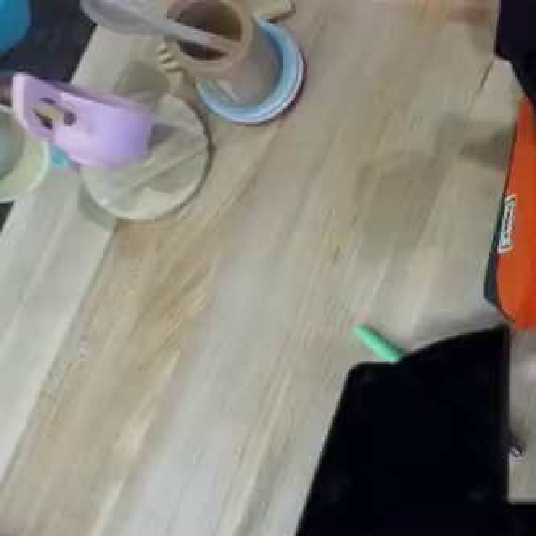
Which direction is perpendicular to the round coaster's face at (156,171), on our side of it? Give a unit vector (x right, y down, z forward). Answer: (-0.43, -0.14, -0.89)
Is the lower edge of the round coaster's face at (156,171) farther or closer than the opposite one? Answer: closer
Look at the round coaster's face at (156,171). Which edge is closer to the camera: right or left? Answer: the right edge
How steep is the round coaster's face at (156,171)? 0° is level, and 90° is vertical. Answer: 2°
